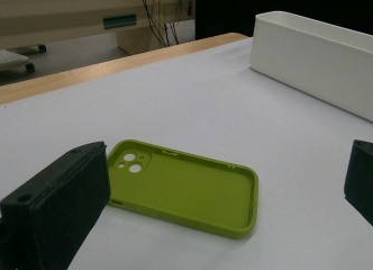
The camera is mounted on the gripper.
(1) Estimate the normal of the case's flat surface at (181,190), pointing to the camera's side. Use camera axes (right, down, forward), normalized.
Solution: (0.05, -0.77, -0.64)
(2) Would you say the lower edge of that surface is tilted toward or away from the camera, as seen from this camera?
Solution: toward
